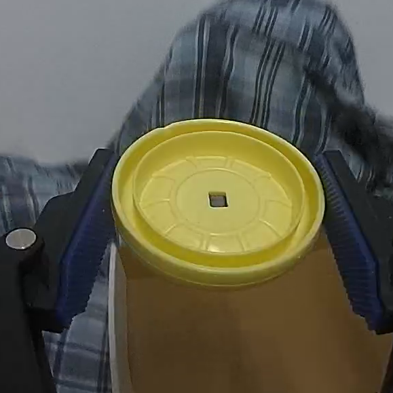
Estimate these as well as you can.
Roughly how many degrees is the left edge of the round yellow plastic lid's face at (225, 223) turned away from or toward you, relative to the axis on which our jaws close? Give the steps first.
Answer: Normal (right, down, forward): x=0.05, y=-0.62, z=-0.79
Line between the fingertips: x=1.00, y=0.01, z=-0.04
Result: 4 deg toward
